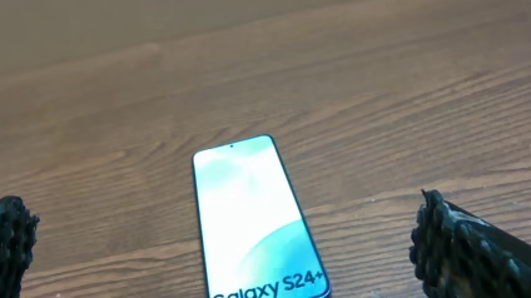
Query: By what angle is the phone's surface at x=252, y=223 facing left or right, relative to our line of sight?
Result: Left by 13 degrees
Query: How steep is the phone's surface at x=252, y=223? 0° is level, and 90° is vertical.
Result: 2 degrees
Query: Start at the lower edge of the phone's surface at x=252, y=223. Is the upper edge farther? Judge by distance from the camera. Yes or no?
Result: Yes
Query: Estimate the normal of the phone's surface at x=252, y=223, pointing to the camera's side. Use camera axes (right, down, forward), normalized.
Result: (-0.16, -0.74, -0.65)
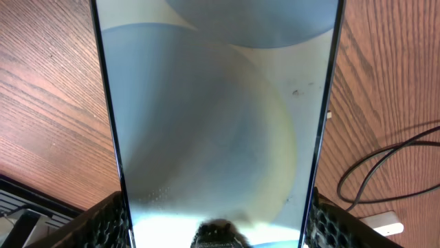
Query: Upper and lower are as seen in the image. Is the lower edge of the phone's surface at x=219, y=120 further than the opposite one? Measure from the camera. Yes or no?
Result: Yes
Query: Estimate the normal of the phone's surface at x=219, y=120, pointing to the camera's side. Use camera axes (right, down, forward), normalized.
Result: (-0.04, 0.40, -0.92)
